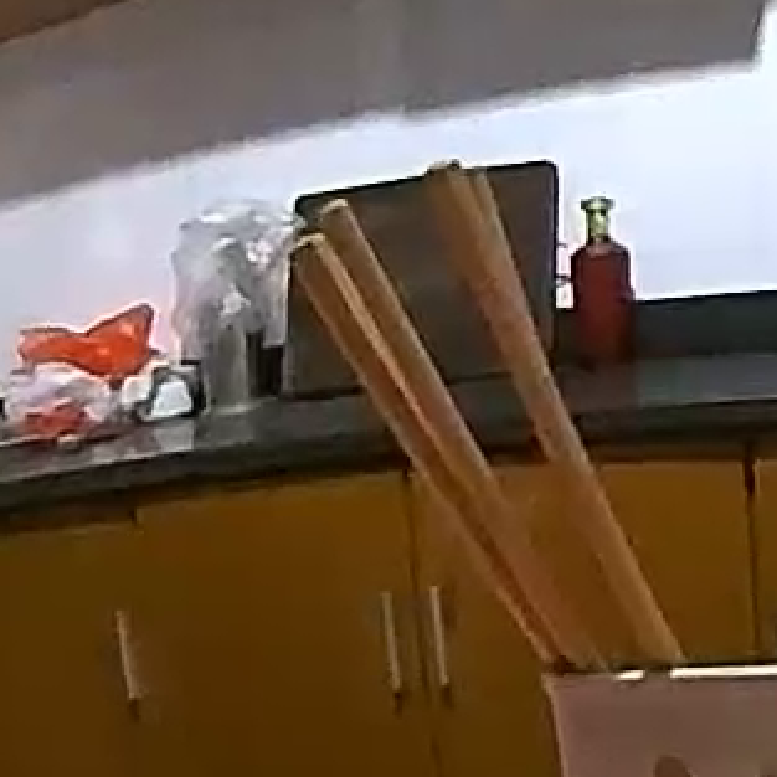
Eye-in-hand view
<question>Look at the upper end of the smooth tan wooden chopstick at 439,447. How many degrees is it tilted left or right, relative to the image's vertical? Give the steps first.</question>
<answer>Ends: upper 314,213; lower 575,677
Result: left by 29 degrees</answer>
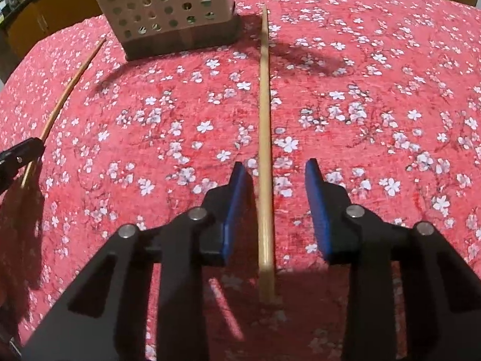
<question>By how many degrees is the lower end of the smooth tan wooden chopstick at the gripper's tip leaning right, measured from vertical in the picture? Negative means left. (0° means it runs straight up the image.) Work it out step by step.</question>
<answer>Ends: lower 268,303; upper 265,4
Result: 1</answer>
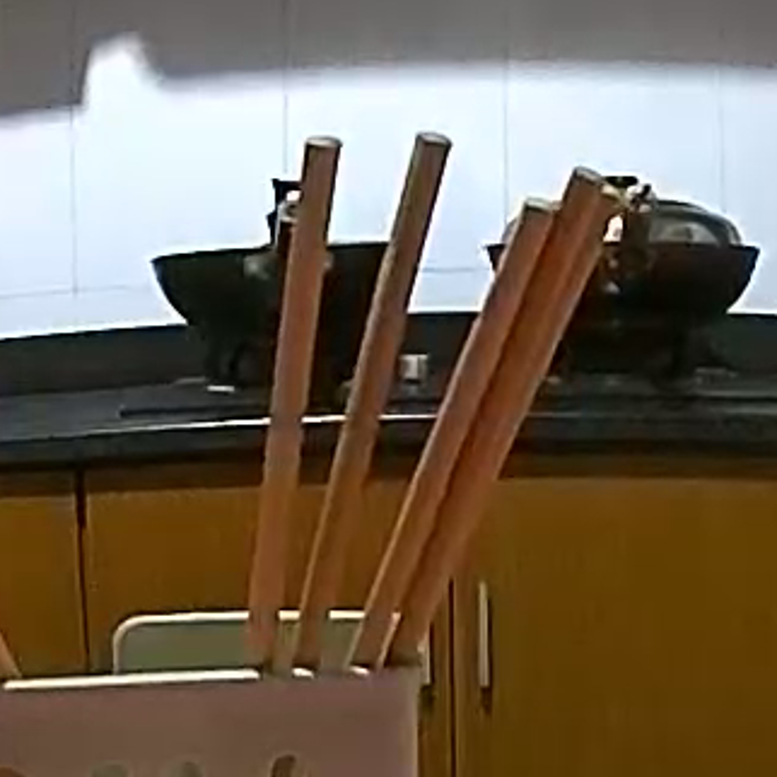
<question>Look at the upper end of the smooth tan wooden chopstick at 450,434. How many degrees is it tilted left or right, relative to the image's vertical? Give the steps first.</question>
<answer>Ends: upper 543,203; lower 360,667
Result: right by 22 degrees</answer>
